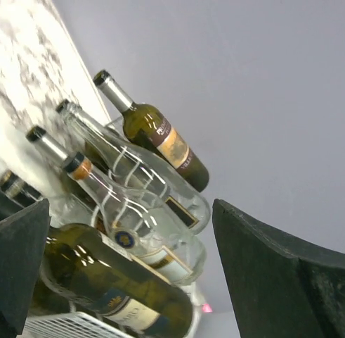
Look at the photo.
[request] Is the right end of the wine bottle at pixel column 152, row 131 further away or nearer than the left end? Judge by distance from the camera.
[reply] Further away.
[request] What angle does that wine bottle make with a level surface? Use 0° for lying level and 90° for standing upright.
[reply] 8°.
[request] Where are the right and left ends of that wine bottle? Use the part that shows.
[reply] column 208, row 185 and column 95, row 76
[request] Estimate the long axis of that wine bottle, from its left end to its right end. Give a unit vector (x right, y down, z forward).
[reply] [0.66, 0.62, 0.43]
